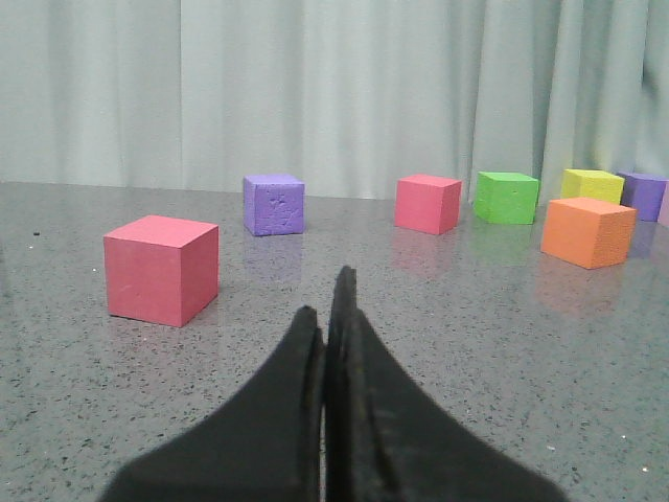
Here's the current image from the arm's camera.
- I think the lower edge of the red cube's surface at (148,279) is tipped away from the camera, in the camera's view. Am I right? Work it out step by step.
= Normal (right, down, forward): [-0.23, 0.30, -0.92]
Result: yep
